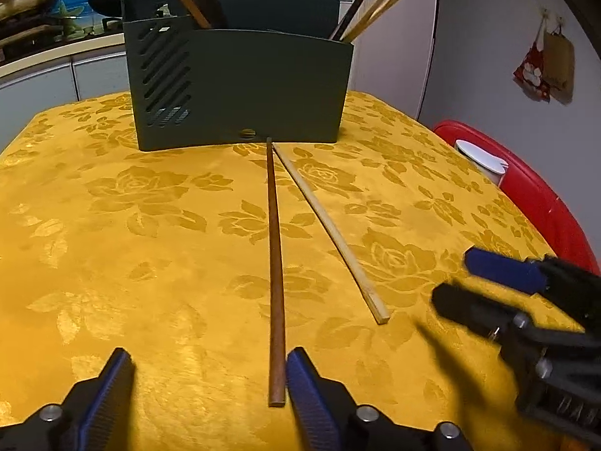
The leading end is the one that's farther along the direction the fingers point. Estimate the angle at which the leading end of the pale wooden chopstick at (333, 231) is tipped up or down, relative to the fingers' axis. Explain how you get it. Ends: upper (272, 143); lower (384, 324)
Axis, lower to upper (right, down, forward): x=-0.34, y=-0.62, z=0.70
Fingers: x=-0.31, y=-0.09, z=0.95
Result: Up by 33°.
